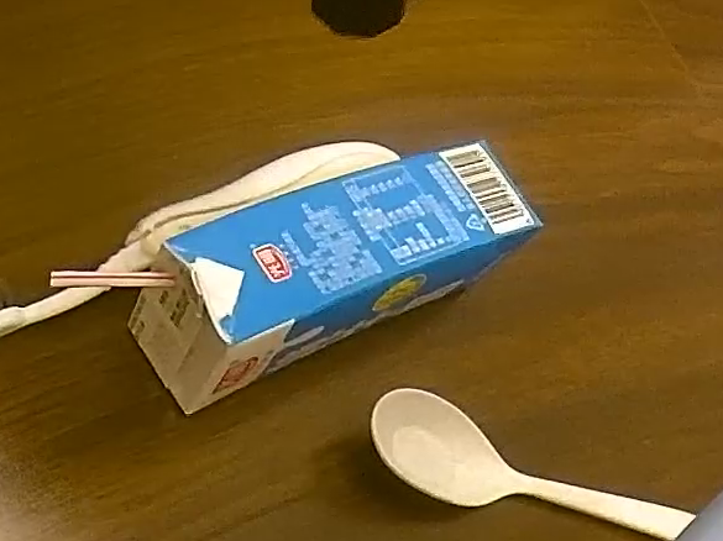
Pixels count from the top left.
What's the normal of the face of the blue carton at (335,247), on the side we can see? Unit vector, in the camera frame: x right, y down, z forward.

x=0.39, y=-0.42, z=-0.82

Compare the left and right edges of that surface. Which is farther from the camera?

the right edge

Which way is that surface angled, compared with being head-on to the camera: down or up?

up

